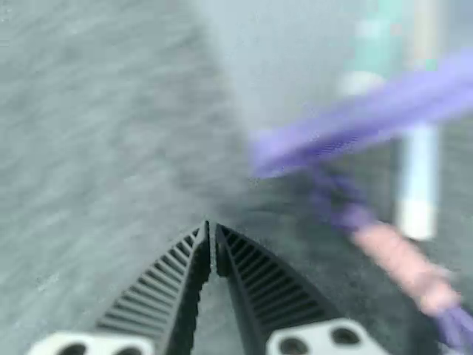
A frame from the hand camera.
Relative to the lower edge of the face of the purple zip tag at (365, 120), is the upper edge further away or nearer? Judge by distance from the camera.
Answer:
further away
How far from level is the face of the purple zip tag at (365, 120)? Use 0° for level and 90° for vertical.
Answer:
0 degrees
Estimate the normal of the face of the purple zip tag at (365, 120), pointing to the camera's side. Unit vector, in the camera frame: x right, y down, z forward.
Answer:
[-0.08, -0.25, -0.96]
